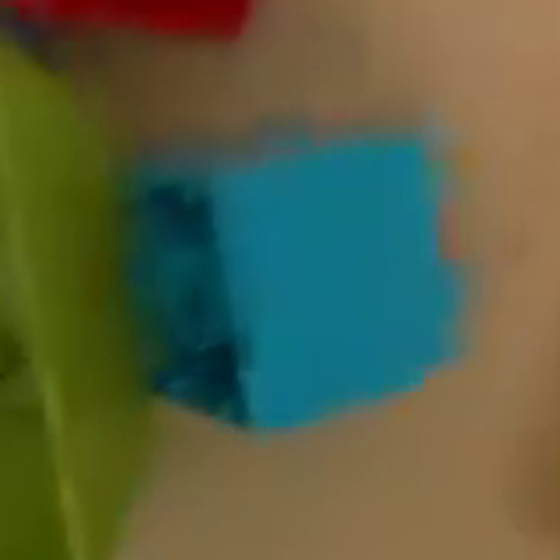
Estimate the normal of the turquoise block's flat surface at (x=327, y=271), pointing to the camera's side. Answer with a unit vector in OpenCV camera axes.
x=0.39, y=0.13, z=-0.91
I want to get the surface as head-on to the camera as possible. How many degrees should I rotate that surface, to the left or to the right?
Turn it 25° left.
